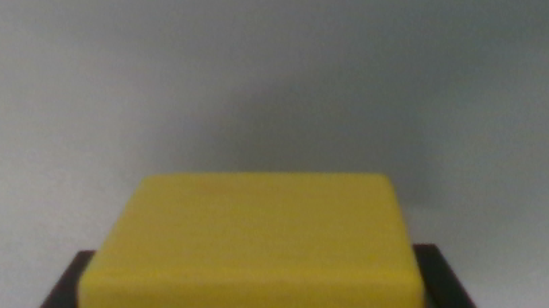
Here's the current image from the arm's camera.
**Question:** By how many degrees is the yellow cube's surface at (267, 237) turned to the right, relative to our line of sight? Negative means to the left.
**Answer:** -3

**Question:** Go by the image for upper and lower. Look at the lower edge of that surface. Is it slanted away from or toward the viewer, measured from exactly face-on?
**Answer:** toward

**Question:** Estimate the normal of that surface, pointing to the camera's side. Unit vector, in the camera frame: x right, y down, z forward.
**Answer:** x=-0.02, y=-0.93, z=-0.36

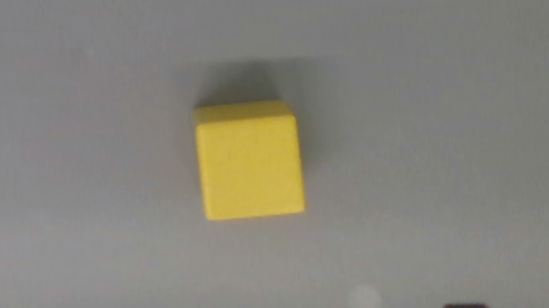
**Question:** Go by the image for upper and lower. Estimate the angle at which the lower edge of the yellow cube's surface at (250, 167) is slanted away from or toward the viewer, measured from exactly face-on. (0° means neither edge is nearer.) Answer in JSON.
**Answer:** {"direction": "away", "degrees": 12}

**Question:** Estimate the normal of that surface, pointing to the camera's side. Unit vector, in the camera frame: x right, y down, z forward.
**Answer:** x=0.12, y=0.19, z=-0.97

